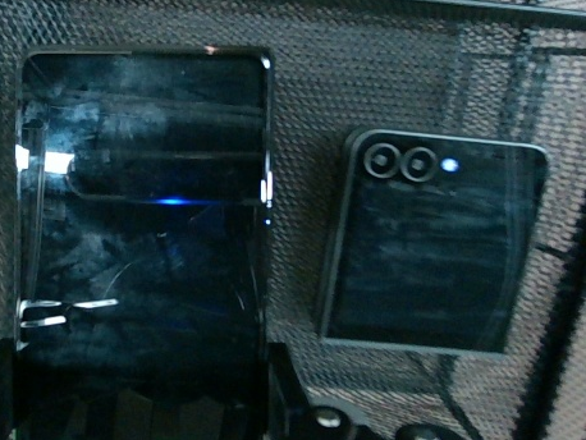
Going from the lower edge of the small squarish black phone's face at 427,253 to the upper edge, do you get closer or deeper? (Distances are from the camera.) closer
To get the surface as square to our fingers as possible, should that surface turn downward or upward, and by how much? turn it upward by 5°
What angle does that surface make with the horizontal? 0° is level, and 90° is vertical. 1°
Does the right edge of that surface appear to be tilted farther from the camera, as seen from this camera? yes
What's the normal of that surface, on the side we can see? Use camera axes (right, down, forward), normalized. (0.19, 0.28, -0.94)
